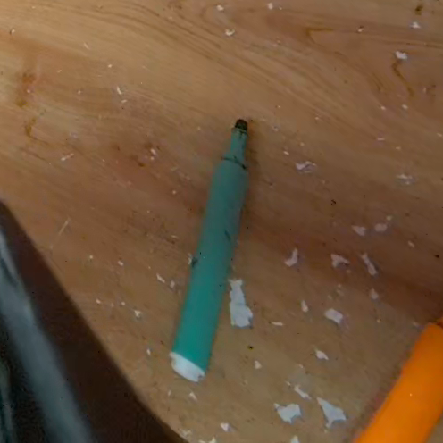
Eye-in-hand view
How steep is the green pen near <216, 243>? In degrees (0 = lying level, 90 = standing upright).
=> 0 deg
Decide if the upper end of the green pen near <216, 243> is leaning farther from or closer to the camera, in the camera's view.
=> Farther
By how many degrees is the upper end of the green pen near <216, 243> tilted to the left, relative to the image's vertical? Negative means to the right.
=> -13
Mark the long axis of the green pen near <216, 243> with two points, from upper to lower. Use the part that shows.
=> <244, 119> and <185, 378>
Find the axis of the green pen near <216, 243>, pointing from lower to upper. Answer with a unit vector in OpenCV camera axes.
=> x=0.31, y=-0.92, z=0.25
